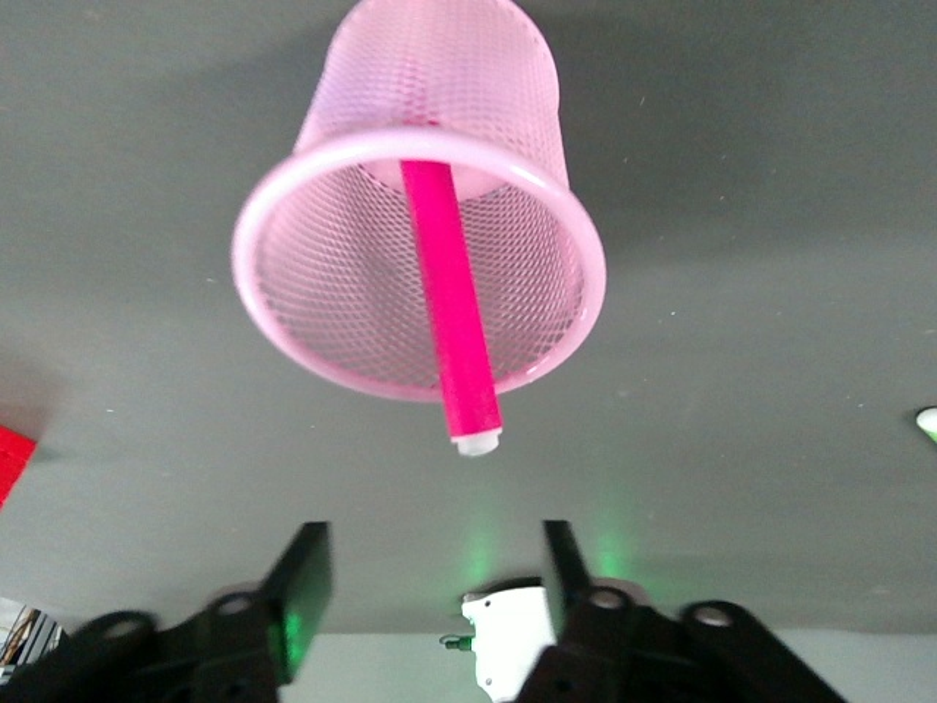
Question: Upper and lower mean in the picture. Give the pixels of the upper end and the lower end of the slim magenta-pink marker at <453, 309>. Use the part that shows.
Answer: <428, 157> and <478, 455>

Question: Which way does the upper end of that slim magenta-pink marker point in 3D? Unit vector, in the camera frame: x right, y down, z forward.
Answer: [-0.17, -0.99, 0.03]

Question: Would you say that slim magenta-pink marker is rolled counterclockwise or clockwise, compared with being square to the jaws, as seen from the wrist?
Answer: Counterclockwise.

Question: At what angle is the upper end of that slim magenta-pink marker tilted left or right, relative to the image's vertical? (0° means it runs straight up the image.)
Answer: 10° left.

